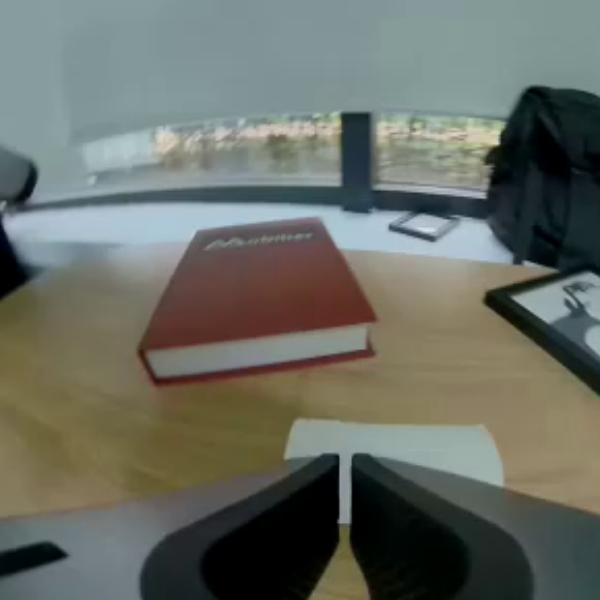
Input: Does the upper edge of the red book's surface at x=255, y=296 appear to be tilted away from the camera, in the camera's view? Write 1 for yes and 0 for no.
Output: 1
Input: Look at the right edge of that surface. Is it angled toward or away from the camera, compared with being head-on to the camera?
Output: toward the camera
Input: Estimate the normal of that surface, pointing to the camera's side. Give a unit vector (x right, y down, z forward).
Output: x=-0.11, y=-0.83, z=-0.55
